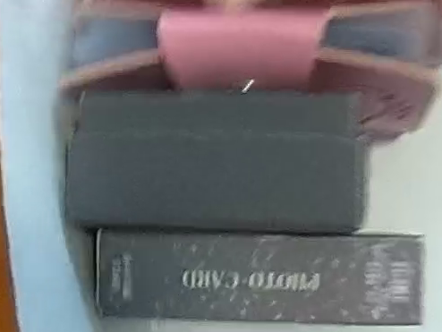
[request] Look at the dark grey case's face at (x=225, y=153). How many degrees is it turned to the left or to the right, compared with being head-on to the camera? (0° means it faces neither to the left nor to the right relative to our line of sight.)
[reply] 7 degrees left.
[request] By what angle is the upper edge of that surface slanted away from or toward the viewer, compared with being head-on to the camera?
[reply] 6 degrees away.
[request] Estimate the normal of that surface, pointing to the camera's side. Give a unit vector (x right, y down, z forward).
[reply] (-0.13, -0.08, -0.99)
